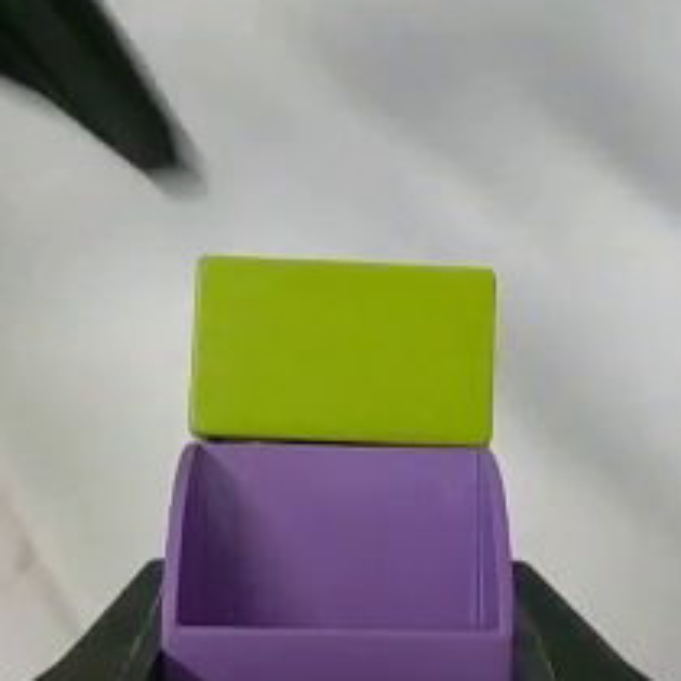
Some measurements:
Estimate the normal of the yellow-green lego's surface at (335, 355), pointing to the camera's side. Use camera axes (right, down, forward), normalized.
x=0.03, y=-0.24, z=-0.97
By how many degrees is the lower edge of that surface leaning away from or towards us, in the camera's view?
13 deg towards.
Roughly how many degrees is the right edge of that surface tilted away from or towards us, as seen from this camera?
2 deg away.
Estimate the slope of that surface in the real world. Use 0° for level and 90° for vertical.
41 deg.
